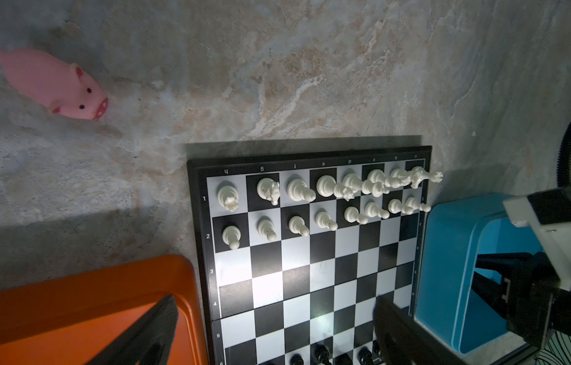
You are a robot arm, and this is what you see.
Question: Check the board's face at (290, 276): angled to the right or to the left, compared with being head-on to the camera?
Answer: right

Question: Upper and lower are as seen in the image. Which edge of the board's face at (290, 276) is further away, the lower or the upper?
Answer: lower

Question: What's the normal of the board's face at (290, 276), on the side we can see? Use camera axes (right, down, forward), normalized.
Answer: x=0.37, y=0.16, z=-0.91

